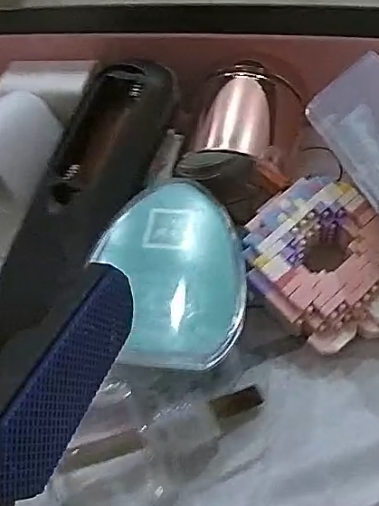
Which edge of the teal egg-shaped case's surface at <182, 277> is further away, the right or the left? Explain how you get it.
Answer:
Normal (right, down, forward): [-0.19, -0.52, -0.84]
Result: The left edge
